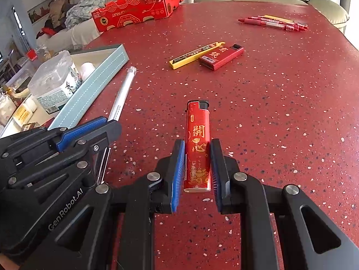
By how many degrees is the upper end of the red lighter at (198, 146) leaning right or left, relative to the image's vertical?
1 degree right
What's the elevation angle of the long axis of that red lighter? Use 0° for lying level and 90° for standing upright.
4 degrees
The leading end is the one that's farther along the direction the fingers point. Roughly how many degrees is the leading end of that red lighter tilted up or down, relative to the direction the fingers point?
35 degrees up
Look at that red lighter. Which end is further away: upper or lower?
Upper
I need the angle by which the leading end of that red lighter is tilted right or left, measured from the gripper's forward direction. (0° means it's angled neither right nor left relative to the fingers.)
2 degrees right
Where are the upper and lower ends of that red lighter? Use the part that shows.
(199, 100) and (197, 192)
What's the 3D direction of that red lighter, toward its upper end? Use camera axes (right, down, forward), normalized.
[0.08, -0.88, 0.47]
